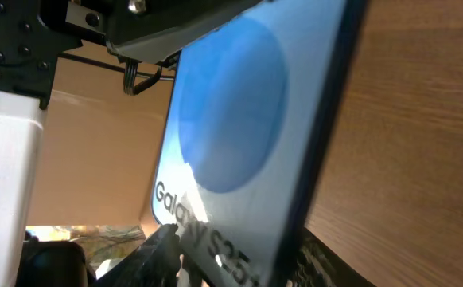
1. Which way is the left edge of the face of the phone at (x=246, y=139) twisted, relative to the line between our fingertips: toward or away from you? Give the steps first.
Normal (right, down, forward): (-0.74, -0.12, -0.66)
Line between the fingertips: (1.00, 0.01, -0.03)
Result: Away.
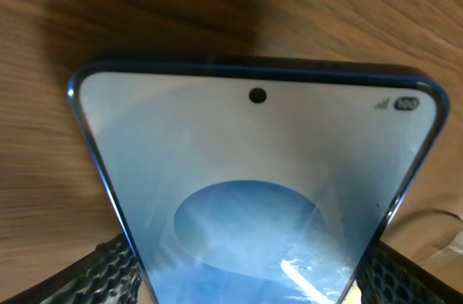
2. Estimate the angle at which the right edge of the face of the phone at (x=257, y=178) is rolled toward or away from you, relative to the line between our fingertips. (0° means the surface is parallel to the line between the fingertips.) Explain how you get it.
Normal (right, down, forward): (-0.10, 0.59, -0.80)
Line between the fingertips: (1.00, 0.01, -0.08)
Result: Toward by 1 deg.
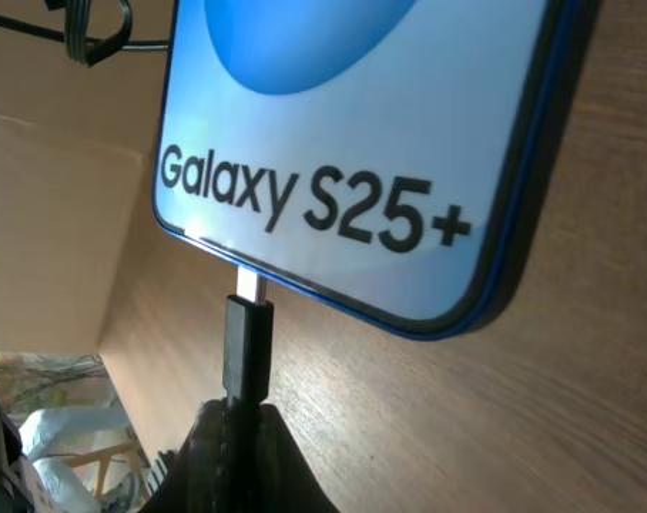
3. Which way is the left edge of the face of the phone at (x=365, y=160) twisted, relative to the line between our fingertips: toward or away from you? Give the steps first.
Normal (right, down, forward): (-0.60, -0.01, -0.80)
Line between the fingertips: (0.99, 0.01, 0.15)
Result: Away.
